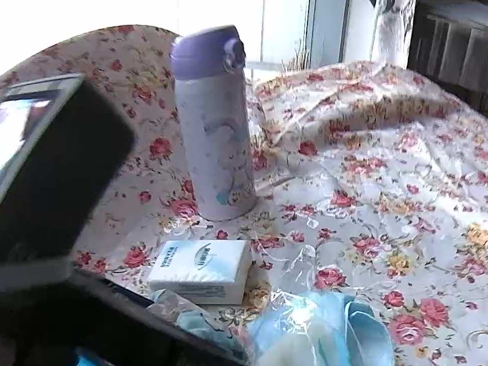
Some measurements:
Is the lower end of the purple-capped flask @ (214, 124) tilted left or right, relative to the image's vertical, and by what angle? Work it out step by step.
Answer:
Ends: lower (229, 220); upper (204, 29)
Result: 7° right
